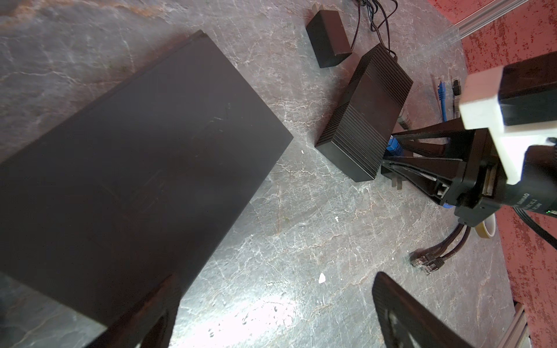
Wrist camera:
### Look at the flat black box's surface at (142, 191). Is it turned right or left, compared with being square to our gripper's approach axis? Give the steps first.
Normal (right, down, forward): x=0.52, y=-0.13, z=-0.84
Fingers: x=-0.02, y=-0.45, z=0.89
Result: right

